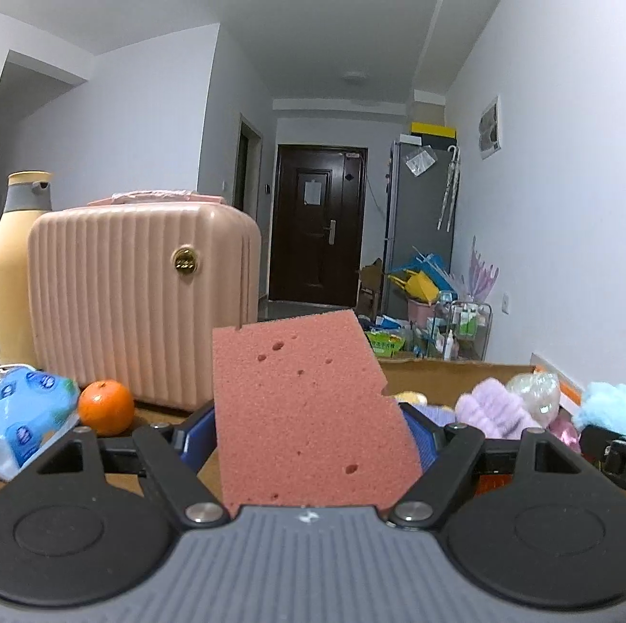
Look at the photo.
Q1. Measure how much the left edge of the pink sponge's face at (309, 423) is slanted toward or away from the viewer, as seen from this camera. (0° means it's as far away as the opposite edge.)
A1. 0 deg

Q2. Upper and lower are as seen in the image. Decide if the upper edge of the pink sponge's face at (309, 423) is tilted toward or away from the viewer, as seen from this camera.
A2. away

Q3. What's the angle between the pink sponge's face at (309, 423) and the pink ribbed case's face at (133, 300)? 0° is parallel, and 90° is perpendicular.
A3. 62 deg

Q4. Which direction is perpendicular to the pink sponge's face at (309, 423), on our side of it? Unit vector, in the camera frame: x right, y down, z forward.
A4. x=0.01, y=-0.77, z=-0.64

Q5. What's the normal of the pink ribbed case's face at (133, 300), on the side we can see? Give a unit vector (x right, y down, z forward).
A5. x=-0.08, y=0.20, z=-0.98

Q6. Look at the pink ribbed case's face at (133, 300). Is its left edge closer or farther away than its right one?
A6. farther away

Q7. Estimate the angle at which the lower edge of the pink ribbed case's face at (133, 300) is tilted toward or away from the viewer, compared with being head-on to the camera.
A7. 12 deg away

